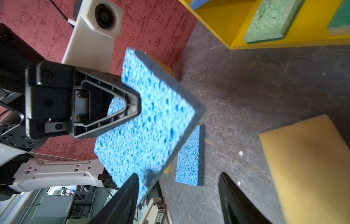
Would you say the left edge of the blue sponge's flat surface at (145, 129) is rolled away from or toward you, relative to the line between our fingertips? away
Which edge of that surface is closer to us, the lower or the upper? upper
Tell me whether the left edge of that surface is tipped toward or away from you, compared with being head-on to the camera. away
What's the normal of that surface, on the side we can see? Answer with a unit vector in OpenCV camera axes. x=-0.59, y=0.12, z=-0.80
